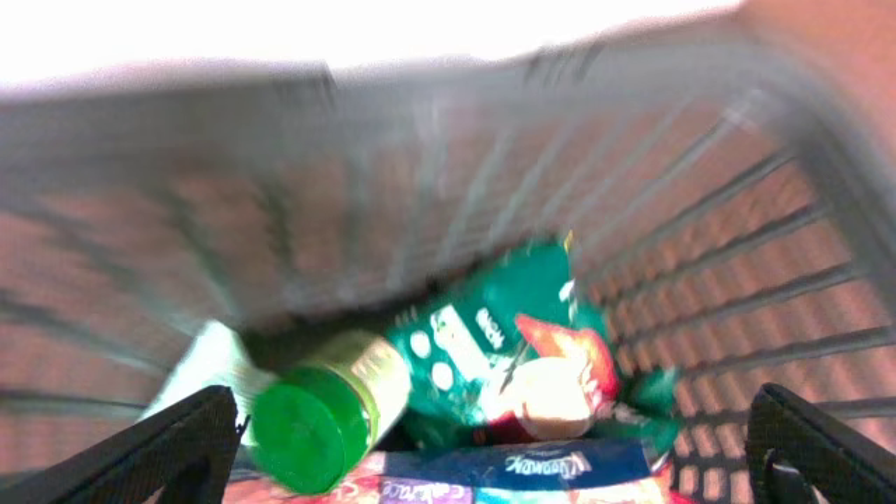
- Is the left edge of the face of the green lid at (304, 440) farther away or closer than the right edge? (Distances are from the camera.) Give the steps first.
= Normal (right, down, forward): (-0.36, 0.00, -0.93)
Result: Farther away
